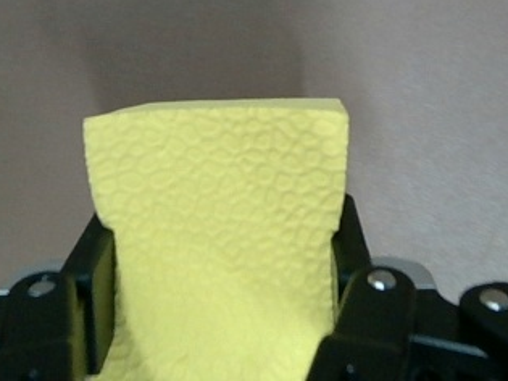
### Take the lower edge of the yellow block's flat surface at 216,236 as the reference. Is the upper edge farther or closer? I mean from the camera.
Closer.

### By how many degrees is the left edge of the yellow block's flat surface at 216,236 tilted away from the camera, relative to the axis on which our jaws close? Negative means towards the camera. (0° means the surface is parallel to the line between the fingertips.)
2

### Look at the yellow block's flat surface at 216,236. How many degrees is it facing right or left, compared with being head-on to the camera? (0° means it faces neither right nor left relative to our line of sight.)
Left by 6°.

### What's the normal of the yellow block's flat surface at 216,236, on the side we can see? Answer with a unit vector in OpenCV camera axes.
[-0.05, 0.25, -0.97]

